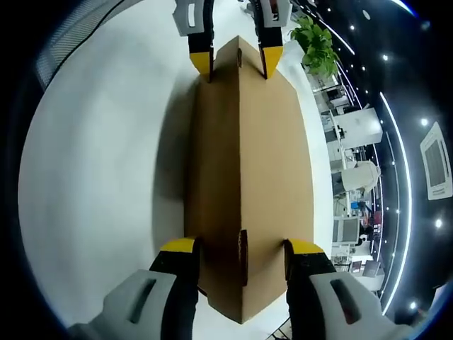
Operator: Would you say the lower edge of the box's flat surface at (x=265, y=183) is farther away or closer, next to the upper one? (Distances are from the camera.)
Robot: Closer.
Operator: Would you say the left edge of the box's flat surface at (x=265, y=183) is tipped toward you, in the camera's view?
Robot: Yes.
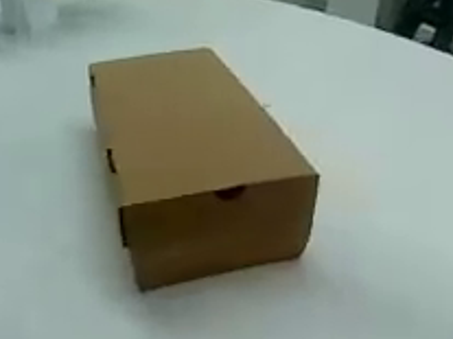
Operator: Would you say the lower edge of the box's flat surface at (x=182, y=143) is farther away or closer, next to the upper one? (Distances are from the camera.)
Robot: Closer.
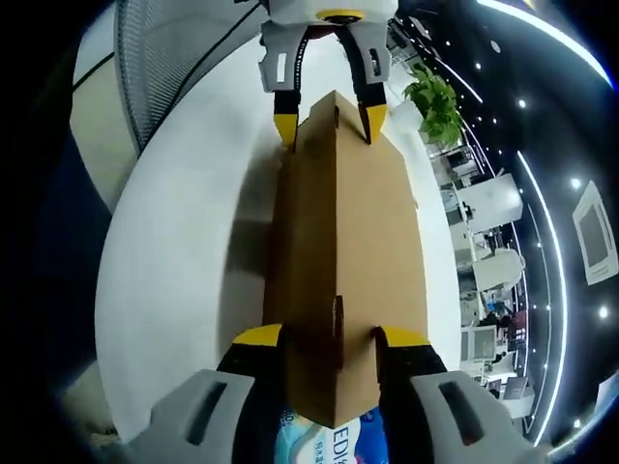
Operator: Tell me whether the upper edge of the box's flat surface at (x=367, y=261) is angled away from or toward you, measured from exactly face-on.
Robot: Away.
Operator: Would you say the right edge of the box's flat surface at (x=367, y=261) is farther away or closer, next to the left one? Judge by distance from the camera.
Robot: Farther away.
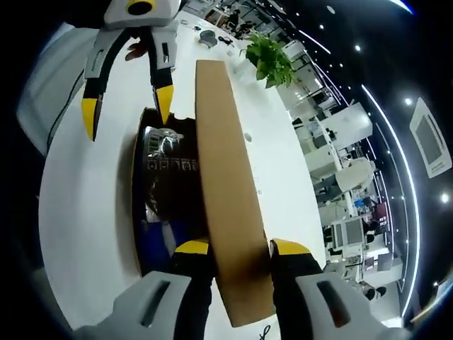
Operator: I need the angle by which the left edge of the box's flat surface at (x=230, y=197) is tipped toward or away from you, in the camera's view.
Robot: 10 degrees toward.
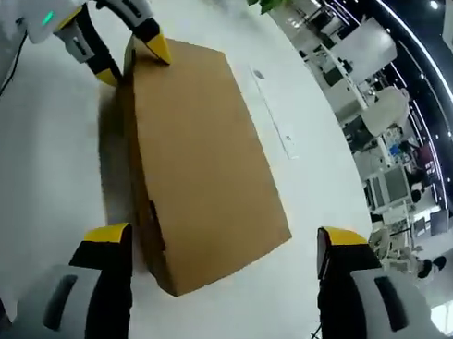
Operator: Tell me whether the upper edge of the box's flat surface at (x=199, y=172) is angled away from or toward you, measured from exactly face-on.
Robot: Away.
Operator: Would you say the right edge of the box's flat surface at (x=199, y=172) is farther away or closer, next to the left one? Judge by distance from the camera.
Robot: Farther away.
